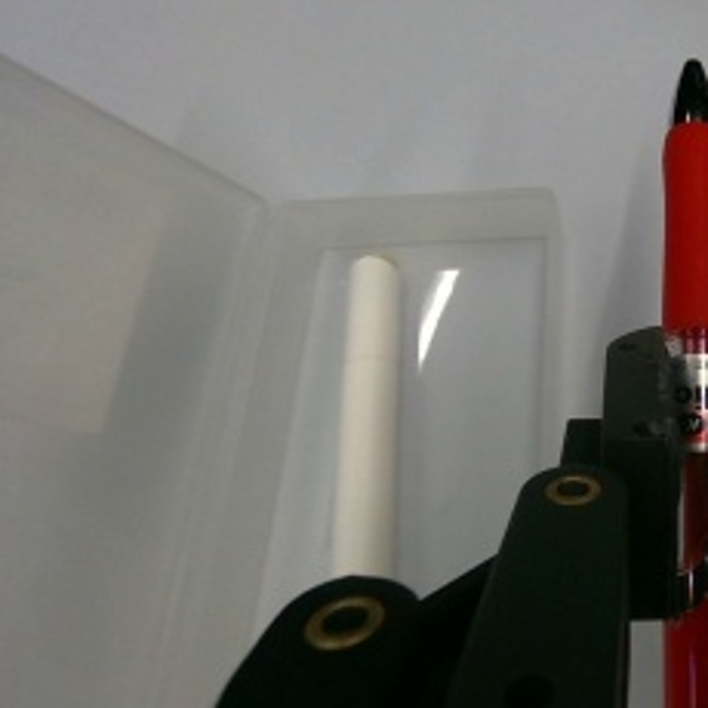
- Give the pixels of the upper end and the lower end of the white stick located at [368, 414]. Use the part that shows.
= [375, 257] and [361, 579]
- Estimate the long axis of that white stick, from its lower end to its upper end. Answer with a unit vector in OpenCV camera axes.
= [0.04, -0.94, 0.33]
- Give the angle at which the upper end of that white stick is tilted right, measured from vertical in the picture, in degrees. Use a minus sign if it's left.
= 3
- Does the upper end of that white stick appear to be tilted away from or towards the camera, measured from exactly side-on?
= Away from the camera
